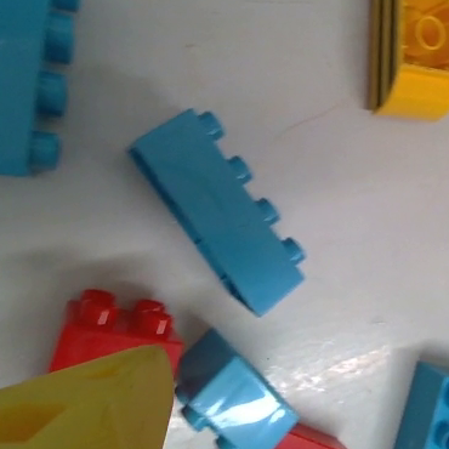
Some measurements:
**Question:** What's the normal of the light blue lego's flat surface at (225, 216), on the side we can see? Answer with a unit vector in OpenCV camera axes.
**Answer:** [0.23, 0.10, -0.97]

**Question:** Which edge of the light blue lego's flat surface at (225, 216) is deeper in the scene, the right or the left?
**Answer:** Right

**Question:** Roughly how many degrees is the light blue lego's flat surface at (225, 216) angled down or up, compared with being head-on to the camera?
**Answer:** Down by 5°

